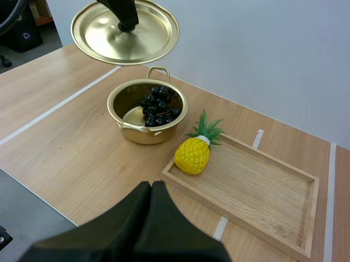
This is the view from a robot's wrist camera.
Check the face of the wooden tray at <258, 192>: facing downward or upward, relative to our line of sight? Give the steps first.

Normal (right, down, forward): x=0.09, y=-0.67, z=-0.74
Result: Upward

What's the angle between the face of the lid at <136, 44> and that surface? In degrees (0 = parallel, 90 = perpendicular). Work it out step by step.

Normal (right, down, forward): x=0.18, y=-0.45, z=-0.88
Other normal: x=0.09, y=-0.67, z=-0.74
Result: 16 deg

